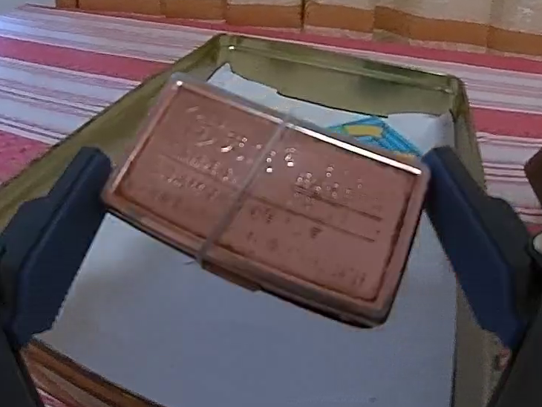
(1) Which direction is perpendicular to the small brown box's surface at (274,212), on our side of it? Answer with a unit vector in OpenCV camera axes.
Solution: x=0.00, y=-0.28, z=-0.96
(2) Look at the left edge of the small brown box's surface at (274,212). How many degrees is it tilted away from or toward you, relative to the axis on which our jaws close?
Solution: Away by 2 degrees
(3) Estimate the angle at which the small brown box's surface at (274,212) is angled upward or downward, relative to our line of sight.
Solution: Up by 15 degrees
